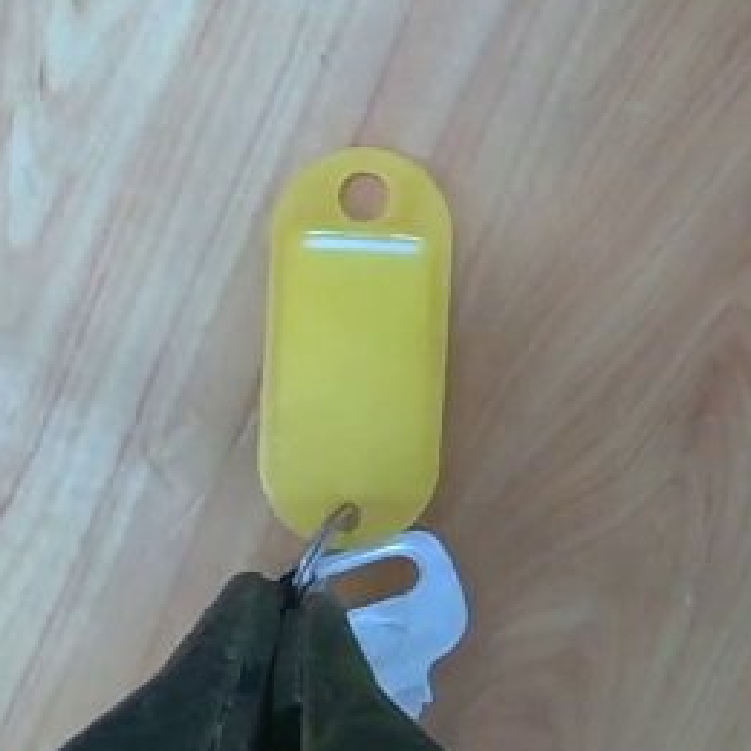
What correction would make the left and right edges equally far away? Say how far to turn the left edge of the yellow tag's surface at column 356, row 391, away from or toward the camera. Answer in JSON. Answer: {"turn": "toward", "degrees": 1}
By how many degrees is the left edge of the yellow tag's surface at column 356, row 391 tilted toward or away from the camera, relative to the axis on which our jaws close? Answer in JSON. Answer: {"direction": "away", "degrees": 1}
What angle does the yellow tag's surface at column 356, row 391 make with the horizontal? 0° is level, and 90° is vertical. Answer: 1°
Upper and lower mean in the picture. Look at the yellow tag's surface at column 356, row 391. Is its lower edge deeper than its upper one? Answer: yep
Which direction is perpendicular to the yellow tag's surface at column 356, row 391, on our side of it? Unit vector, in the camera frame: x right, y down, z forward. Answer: (0.00, 0.16, -0.99)
